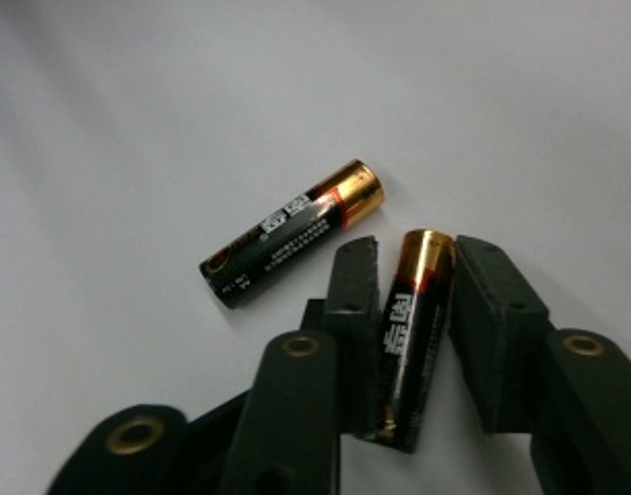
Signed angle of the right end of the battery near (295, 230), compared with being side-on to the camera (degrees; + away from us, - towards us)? 7
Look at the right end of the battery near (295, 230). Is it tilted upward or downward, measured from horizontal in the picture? upward
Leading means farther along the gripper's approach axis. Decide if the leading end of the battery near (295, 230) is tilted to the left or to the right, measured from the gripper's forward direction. to the right
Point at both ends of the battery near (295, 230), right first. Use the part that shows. (375, 175) and (211, 288)
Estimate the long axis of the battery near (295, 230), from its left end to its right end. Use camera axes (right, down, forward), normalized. x=0.80, y=-0.58, z=0.13
